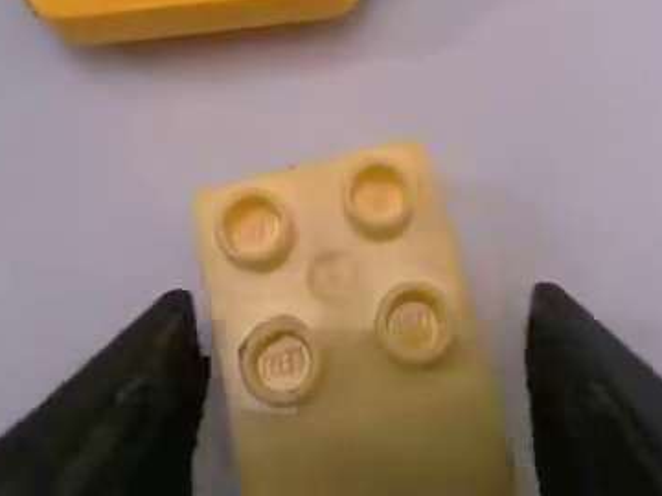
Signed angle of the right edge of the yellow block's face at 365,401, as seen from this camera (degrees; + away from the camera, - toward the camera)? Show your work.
Normal (right, down, forward): [0.01, -0.18, -0.98]
Result: 3
